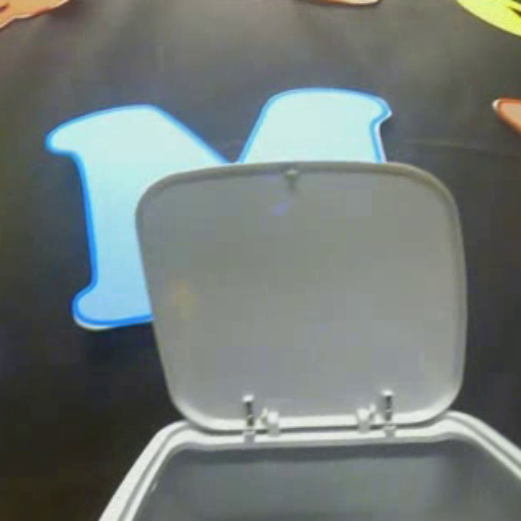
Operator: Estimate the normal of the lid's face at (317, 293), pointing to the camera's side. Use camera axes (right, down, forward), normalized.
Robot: [-0.02, -0.01, -1.00]
